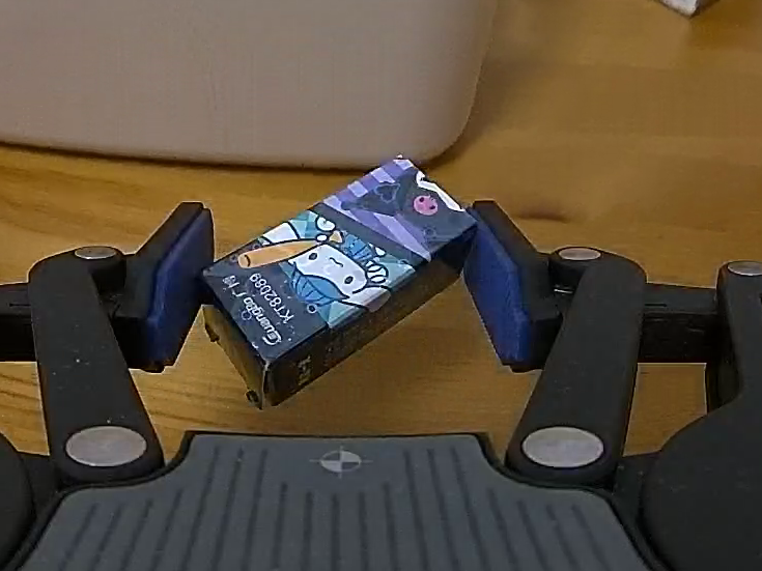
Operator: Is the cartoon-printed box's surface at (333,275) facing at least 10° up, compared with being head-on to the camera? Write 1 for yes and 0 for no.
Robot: 1
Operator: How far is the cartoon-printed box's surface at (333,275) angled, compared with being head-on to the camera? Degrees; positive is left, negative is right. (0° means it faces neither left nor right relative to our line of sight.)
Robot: -1
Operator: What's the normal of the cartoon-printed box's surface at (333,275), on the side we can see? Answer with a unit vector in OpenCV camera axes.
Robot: x=0.06, y=-0.51, z=-0.86
